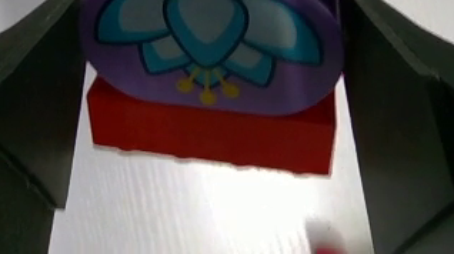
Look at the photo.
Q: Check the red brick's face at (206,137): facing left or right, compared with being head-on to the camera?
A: left
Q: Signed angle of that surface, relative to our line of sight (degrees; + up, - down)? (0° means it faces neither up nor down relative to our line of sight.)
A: -45
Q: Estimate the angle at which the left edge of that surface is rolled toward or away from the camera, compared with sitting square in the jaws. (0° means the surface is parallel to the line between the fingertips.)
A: away from the camera by 8 degrees
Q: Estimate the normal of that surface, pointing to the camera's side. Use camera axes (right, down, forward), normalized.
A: x=-0.12, y=0.69, z=-0.71
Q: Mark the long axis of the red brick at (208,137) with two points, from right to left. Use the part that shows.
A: (334,152) and (83,121)
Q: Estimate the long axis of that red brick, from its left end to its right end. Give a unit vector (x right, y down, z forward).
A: x=0.99, y=0.11, z=-0.05
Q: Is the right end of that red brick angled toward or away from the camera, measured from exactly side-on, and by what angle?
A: toward the camera by 5 degrees
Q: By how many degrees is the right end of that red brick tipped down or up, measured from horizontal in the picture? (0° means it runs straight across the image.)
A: down by 7 degrees
